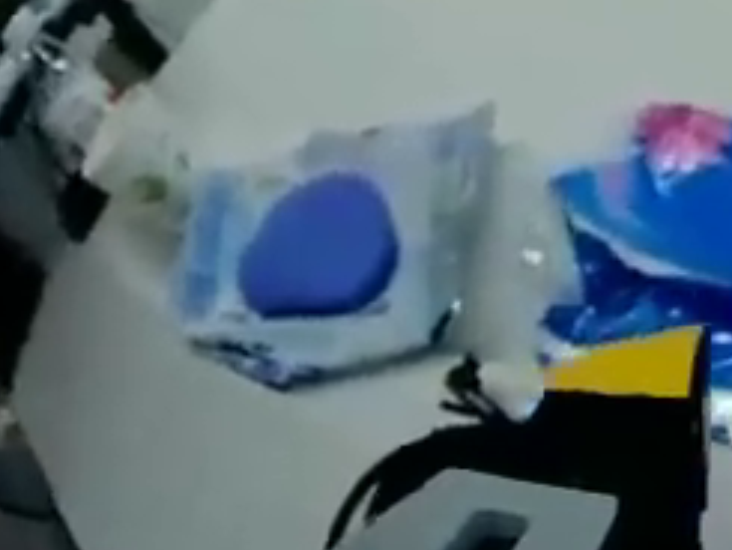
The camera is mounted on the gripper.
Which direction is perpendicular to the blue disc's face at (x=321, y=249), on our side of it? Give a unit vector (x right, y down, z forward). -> x=-0.66, y=-0.39, z=-0.64
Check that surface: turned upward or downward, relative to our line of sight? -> Up
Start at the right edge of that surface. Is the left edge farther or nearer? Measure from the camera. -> Farther
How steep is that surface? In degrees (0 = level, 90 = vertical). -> 3 degrees
